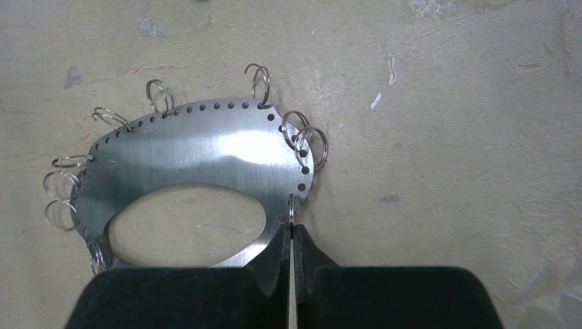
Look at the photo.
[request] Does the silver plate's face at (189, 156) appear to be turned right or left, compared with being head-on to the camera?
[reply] Left
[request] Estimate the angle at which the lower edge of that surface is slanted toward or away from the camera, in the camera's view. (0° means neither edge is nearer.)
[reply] 4 degrees toward
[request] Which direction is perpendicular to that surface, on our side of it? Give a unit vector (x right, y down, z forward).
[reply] [-0.25, -0.03, -0.97]
